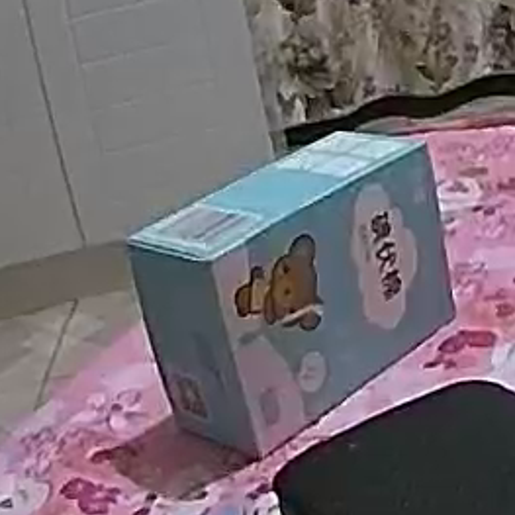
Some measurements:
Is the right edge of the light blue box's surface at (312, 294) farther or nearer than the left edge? farther
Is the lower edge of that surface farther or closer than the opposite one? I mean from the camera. farther
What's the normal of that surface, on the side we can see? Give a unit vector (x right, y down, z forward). (0.65, 0.13, -0.74)
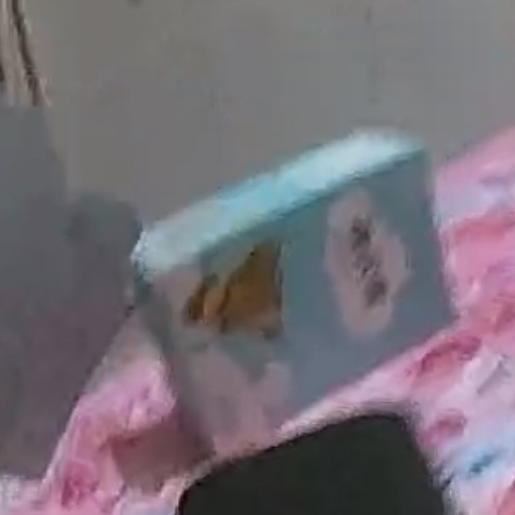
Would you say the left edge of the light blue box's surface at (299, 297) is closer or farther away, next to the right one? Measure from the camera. closer
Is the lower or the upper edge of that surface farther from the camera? the lower edge
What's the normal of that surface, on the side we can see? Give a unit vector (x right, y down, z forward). (0.36, 0.18, -0.91)
